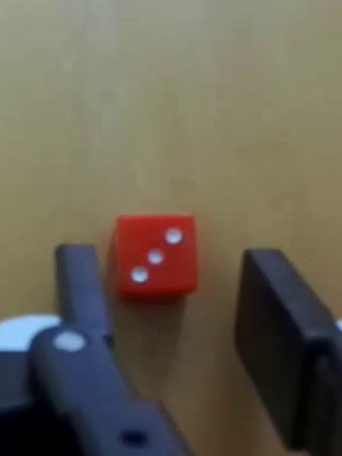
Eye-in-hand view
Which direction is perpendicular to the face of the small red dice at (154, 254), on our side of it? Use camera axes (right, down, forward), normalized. [0.15, -0.12, -0.98]
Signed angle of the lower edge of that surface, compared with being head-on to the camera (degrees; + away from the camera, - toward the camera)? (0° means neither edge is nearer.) -5
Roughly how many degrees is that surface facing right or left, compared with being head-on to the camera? Right by 8 degrees
